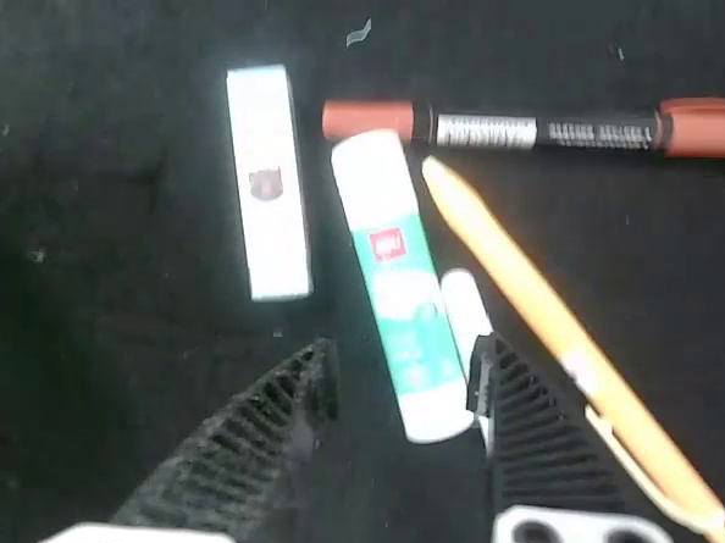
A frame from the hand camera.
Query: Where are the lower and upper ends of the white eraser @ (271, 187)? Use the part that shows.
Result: (284, 299) and (257, 66)
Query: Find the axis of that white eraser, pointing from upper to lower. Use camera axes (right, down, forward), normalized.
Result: (0.12, 0.99, -0.04)
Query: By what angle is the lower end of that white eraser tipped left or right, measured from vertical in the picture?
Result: right by 7°
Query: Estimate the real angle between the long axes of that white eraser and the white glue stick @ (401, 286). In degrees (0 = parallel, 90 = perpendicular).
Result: 8°
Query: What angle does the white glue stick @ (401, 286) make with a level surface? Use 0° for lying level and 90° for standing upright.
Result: 3°
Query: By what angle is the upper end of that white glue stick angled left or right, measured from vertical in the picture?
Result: left by 15°
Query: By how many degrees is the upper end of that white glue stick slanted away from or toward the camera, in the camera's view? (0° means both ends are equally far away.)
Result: 0°
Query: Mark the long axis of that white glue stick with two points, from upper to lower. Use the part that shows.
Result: (361, 134) and (442, 439)
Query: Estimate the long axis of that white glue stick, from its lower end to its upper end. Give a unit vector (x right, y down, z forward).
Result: (-0.26, -0.97, 0.04)
